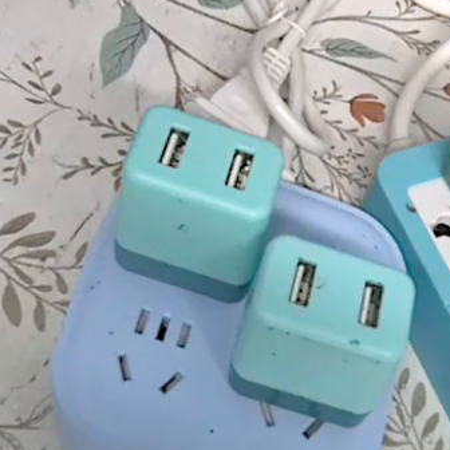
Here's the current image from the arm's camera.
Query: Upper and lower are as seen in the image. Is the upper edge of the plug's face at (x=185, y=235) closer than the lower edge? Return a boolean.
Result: True
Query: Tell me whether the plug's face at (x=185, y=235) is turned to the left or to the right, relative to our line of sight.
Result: Left
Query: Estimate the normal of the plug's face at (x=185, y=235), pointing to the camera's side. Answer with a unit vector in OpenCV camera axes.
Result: [-0.28, 0.77, -0.58]
